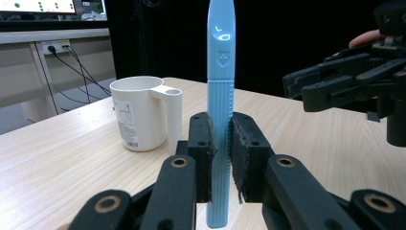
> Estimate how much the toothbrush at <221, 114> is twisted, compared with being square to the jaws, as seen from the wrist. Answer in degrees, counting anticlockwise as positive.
1
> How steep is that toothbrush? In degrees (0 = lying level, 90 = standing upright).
82°.
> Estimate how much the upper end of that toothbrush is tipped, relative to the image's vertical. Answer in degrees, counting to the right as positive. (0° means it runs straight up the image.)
0
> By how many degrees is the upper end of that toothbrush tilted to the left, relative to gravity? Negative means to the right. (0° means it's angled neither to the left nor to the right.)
3
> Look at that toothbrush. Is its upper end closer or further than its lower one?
Closer.
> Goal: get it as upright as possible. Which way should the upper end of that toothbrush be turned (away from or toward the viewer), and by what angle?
Turn it toward the viewer by 7°.
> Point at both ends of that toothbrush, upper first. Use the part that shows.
<222, 0> and <221, 228>
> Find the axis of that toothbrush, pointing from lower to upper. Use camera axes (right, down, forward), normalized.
x=-0.02, y=-0.95, z=-0.30
